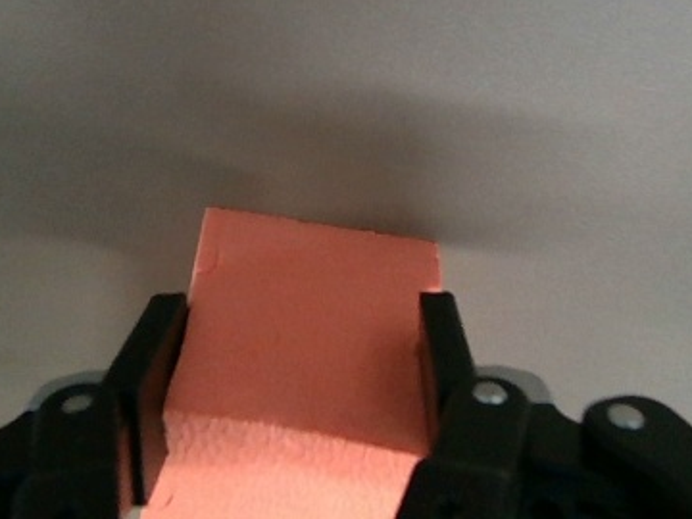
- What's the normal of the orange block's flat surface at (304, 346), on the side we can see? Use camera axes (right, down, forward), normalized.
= x=0.14, y=-0.75, z=-0.65
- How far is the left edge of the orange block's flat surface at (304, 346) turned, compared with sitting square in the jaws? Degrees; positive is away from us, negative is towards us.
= -9
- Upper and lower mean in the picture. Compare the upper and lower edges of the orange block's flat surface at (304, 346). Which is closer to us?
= Lower
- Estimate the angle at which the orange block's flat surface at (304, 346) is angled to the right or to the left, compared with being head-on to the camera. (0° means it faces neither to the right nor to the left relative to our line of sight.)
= 8 deg right
